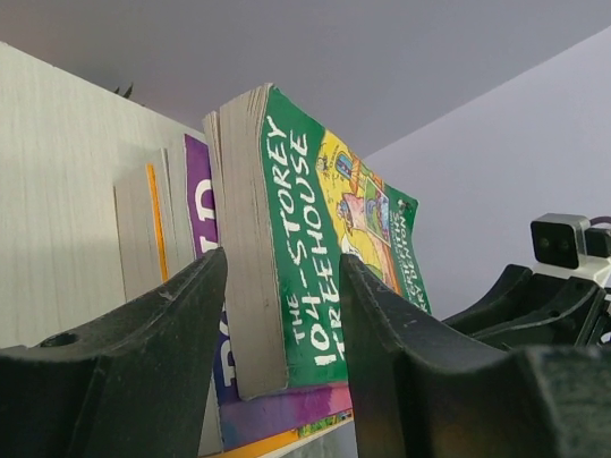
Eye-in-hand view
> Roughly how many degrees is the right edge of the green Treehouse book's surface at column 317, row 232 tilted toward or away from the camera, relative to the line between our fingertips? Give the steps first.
Normal (right, down, forward): (0.86, -0.24, -0.45)
Line between the fingertips: (1.00, 0.01, 0.01)
Result: 59° away
